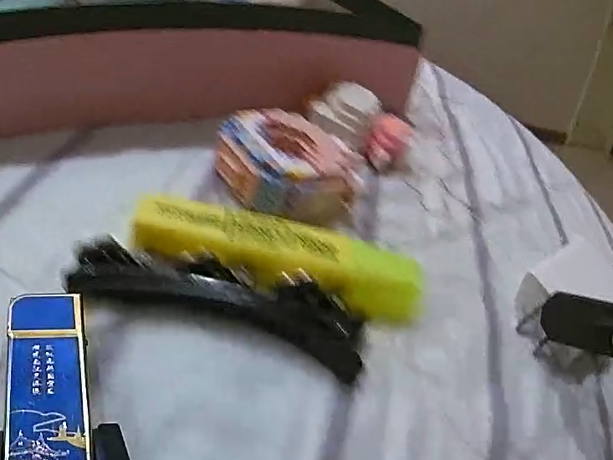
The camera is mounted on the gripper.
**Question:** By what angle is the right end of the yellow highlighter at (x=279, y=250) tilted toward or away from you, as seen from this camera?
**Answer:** 10 degrees away

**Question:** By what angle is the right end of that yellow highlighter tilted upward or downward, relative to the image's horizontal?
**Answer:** 15 degrees down

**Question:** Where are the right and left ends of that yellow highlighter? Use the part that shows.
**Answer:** (x=421, y=293) and (x=133, y=214)

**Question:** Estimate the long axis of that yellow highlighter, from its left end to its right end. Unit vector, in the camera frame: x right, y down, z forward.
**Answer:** (0.95, 0.25, 0.21)

